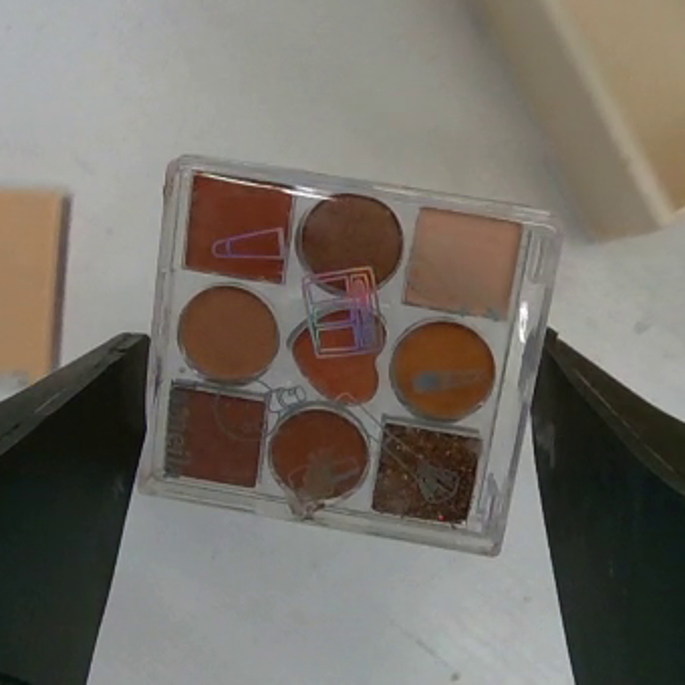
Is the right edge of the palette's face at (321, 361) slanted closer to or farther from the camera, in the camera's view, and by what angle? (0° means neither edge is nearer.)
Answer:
3 degrees farther
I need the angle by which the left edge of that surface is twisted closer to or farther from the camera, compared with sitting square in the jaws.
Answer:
7 degrees closer
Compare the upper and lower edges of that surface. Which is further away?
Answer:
lower
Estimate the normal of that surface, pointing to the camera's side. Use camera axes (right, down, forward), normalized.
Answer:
x=0.08, y=0.20, z=-0.98
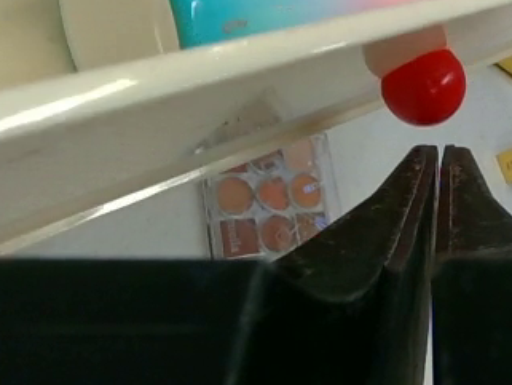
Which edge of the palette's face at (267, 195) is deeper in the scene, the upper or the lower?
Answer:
upper
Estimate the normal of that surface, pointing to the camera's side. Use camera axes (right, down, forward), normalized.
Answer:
x=0.42, y=-0.27, z=-0.87
